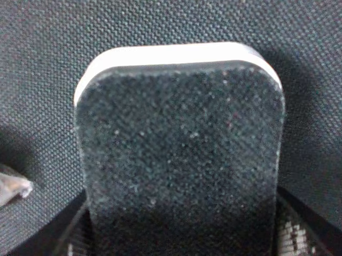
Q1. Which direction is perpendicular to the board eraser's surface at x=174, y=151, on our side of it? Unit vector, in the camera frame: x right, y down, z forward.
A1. (0.04, 0.35, -0.94)

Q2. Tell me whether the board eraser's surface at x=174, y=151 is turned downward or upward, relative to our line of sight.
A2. down

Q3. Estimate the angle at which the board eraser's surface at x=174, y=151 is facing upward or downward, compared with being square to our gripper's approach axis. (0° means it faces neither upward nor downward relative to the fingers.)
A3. 2° up

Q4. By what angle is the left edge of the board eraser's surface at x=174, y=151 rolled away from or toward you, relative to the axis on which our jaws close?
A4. 2° toward

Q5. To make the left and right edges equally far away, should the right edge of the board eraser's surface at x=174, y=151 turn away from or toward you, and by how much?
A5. turn it 3° toward me

